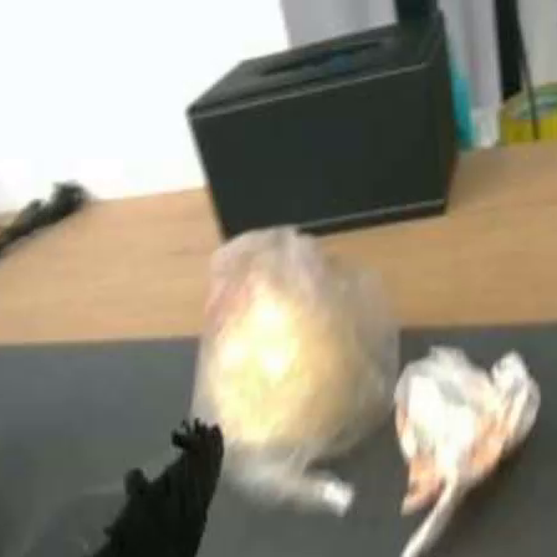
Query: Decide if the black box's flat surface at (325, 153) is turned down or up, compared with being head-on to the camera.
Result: down
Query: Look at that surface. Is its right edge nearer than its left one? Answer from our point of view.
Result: yes
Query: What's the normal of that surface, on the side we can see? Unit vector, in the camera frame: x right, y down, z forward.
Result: x=-0.31, y=0.47, z=-0.83
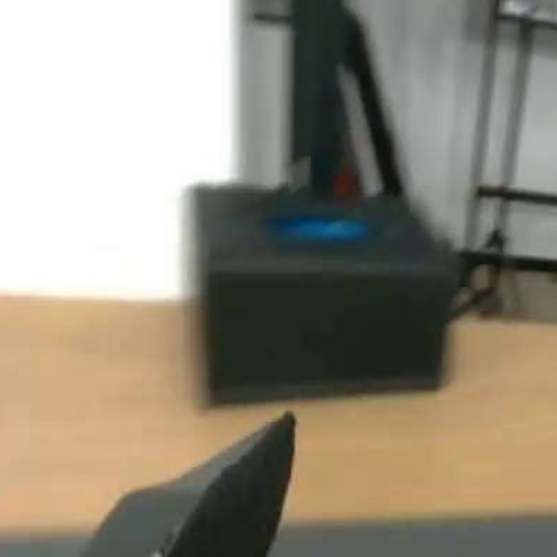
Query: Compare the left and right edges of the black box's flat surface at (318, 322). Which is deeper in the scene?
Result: right
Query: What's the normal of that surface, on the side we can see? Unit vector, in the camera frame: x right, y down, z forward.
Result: x=0.15, y=0.40, z=-0.90
